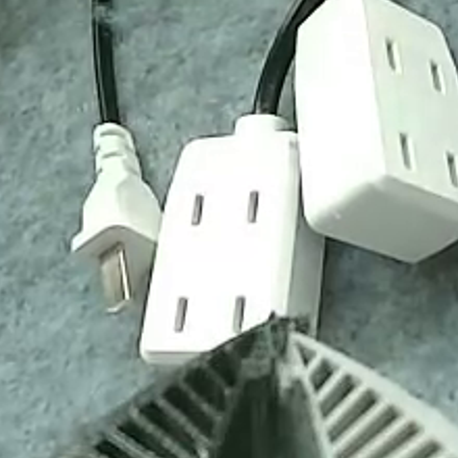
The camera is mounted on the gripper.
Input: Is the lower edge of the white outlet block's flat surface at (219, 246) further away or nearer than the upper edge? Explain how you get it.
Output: Normal (right, down, forward): [-0.43, -0.41, -0.81]
Result: nearer
